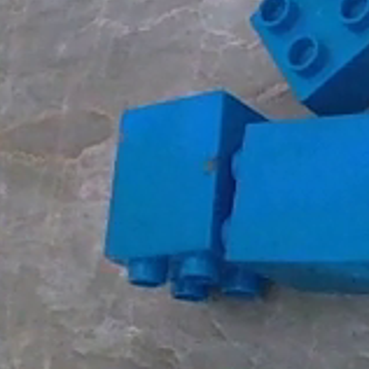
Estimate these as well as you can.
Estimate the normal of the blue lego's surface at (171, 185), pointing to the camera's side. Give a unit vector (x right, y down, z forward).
[-0.62, -0.31, -0.72]
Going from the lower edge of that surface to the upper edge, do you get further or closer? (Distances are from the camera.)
Further
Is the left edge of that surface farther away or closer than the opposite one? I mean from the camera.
Farther away
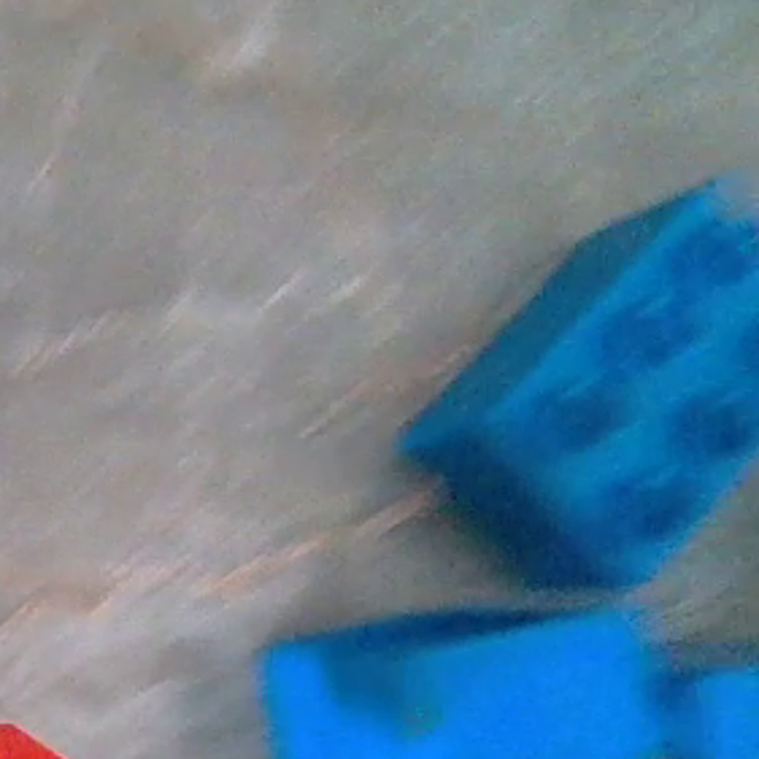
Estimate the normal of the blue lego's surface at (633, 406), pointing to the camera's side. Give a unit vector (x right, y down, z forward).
[0.55, -0.20, -0.81]
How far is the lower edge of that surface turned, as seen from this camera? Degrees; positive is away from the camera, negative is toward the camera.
-13
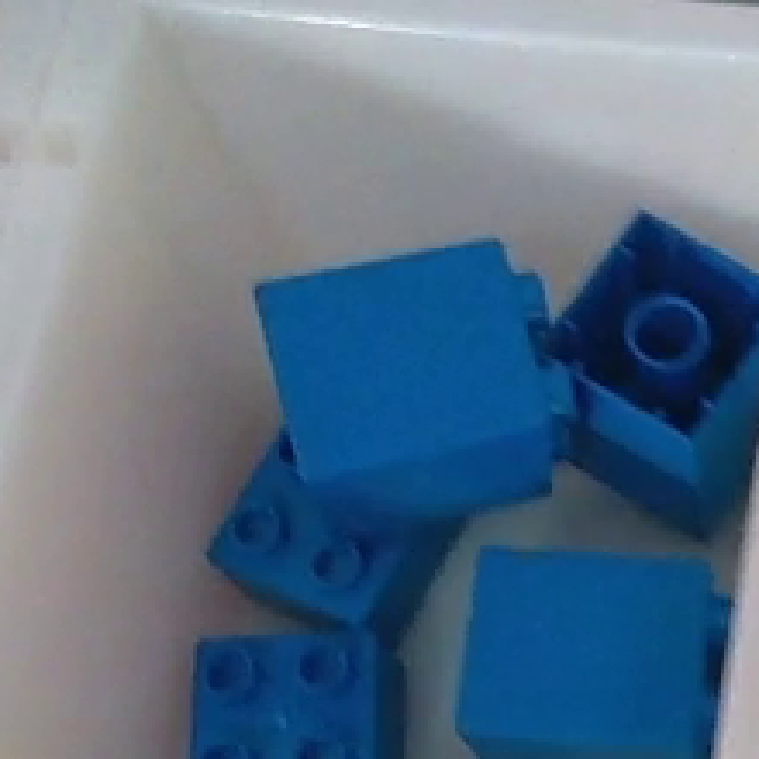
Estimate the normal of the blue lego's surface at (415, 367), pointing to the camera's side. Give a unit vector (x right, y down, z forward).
[-0.10, -0.41, -0.91]
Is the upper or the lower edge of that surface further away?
Upper
